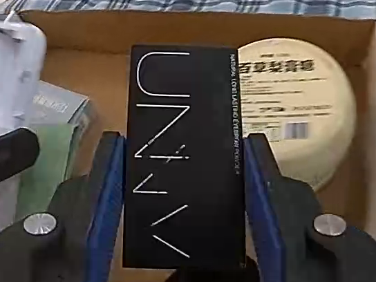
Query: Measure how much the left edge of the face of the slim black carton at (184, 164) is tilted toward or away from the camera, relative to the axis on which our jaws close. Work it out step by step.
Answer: Normal (right, down, forward): [0.02, -0.25, -0.97]
Line between the fingertips: [1.00, 0.00, 0.03]
Result: 0 degrees
